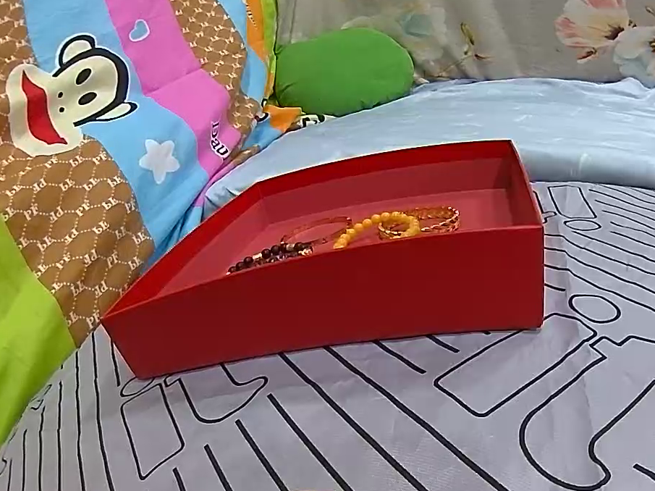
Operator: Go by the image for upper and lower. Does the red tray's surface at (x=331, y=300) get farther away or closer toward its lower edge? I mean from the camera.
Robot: farther away
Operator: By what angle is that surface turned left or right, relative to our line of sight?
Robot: 16° left
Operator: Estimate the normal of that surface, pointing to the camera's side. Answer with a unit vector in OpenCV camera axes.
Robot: (-0.25, 0.43, -0.86)
